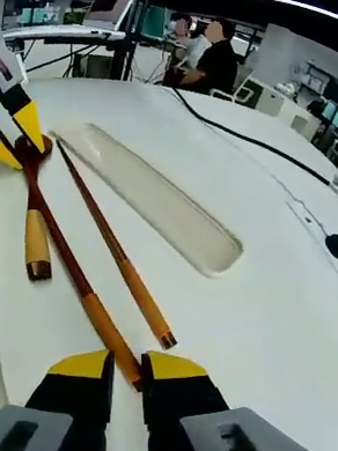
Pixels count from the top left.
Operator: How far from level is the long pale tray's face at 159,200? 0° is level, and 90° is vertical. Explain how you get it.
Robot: Normal (right, down, forward): (0.32, -0.67, -0.67)
Up: (0.33, -0.67, -0.66)
Result: 0 degrees
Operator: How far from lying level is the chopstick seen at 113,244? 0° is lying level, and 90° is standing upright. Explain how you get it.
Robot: Ends: lower 171,347; upper 56,139
Axis, upper to lower (right, down, forward): (0.53, 0.70, -0.48)
Up: (0.33, -0.67, -0.66)
Result: 1 degree
